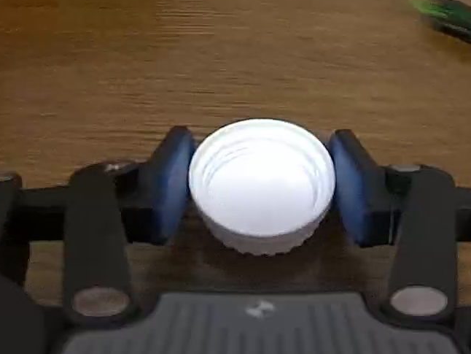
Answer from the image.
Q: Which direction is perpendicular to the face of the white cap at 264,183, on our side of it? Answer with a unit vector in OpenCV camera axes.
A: x=0.00, y=-0.43, z=-0.90
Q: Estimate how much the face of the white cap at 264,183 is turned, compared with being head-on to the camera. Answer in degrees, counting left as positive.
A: -3
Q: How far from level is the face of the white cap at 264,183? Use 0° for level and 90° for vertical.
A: 10 degrees
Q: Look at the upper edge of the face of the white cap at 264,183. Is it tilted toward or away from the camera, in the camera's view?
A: away
